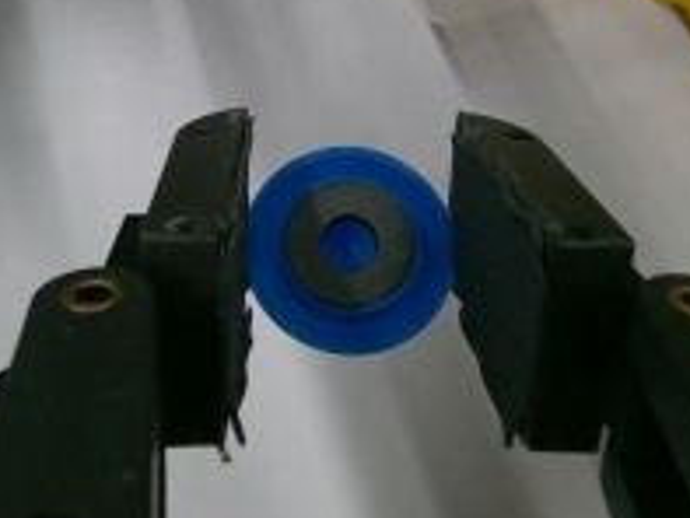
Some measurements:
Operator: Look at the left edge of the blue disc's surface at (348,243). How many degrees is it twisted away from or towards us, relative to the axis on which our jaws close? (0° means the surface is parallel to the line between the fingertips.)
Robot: Away by 1 deg
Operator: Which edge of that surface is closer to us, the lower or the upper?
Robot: Lower
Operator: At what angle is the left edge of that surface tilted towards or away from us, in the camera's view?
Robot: Towards by 4 deg
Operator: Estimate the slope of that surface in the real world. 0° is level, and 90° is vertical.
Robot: 8 deg
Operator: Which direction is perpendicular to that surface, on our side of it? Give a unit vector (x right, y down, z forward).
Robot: (0.07, -0.18, -0.98)
